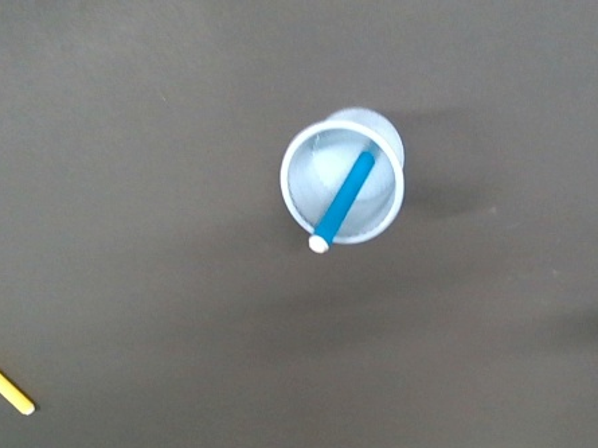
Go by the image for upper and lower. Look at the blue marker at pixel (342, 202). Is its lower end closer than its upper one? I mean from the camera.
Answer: Yes
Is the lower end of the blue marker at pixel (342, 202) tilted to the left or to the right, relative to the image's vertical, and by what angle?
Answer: Left by 30°
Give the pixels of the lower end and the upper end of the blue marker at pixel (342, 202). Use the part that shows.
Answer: (314, 251) and (371, 152)
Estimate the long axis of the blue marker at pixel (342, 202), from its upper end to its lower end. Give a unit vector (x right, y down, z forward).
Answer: (-0.46, 0.72, -0.52)
